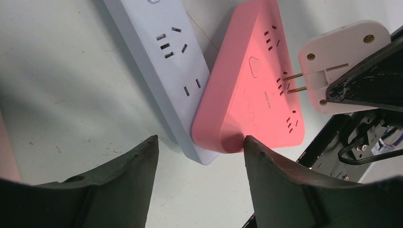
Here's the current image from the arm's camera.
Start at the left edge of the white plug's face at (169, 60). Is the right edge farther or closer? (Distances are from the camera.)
Farther
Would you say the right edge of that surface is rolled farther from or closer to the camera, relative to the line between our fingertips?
Farther
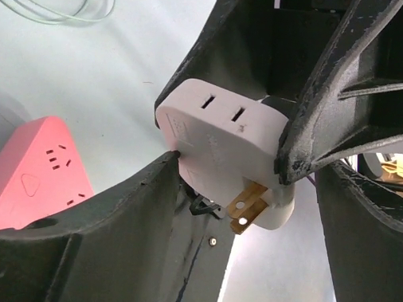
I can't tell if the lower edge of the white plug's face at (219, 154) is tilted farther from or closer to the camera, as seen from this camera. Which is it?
Farther
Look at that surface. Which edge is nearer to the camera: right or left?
Right
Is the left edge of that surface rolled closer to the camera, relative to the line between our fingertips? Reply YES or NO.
NO
